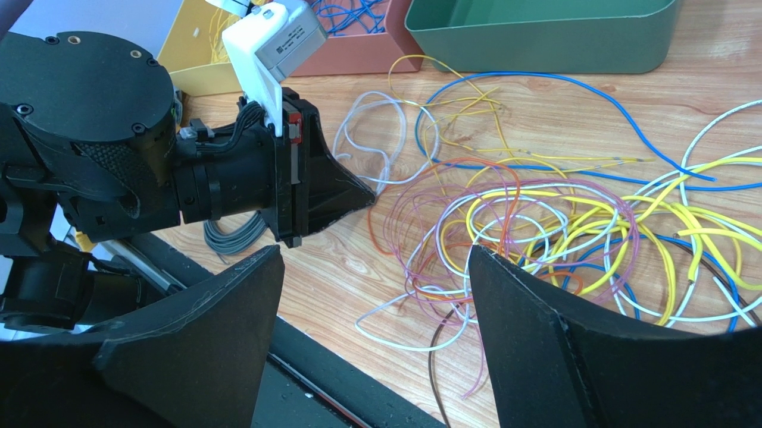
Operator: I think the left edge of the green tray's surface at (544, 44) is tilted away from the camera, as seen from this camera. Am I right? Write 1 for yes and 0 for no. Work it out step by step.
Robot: Normal (right, down, forward): (-0.34, 0.93, -0.11)
Result: 1
